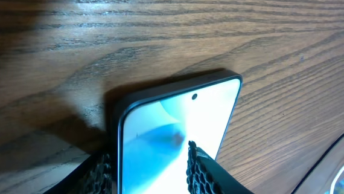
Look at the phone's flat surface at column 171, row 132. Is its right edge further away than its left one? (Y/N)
Y
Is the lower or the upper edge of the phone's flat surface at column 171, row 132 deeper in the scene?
Lower
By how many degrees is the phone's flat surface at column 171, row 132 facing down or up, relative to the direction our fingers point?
Down by 3°
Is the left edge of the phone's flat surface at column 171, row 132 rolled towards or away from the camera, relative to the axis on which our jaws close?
Towards
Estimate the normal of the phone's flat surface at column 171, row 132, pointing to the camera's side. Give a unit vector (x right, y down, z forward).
[0.57, 0.47, -0.68]
